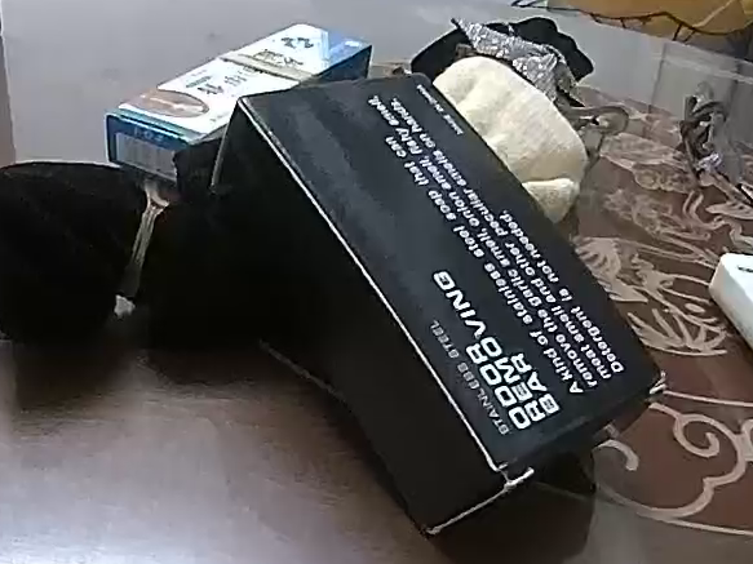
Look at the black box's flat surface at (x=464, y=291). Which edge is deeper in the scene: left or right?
Right
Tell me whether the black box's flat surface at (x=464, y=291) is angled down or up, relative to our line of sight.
Up
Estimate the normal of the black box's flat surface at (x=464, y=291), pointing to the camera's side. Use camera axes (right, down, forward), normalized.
x=0.30, y=-0.59, z=-0.75
